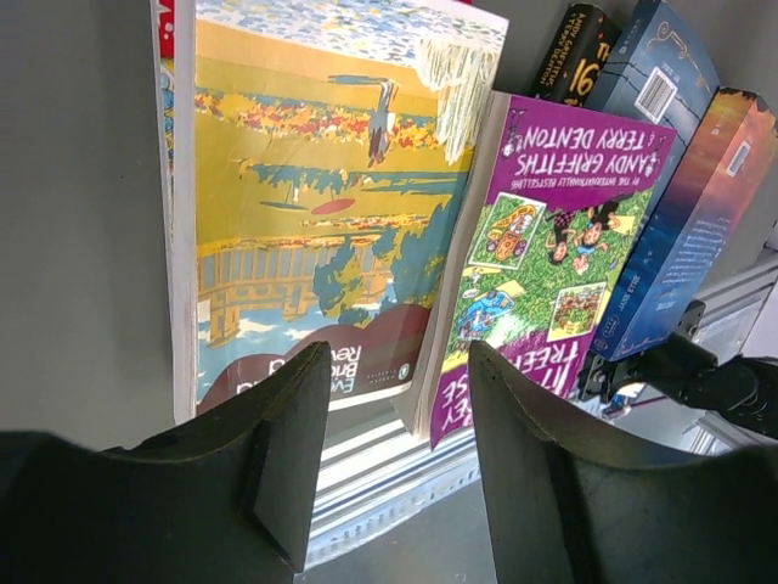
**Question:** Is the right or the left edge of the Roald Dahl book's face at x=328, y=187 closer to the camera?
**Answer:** The left edge

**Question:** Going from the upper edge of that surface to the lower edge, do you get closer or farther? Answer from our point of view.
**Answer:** Farther

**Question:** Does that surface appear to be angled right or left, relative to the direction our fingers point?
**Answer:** Right

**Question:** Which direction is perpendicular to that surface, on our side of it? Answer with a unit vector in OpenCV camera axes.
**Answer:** [0.53, 0.46, -0.71]

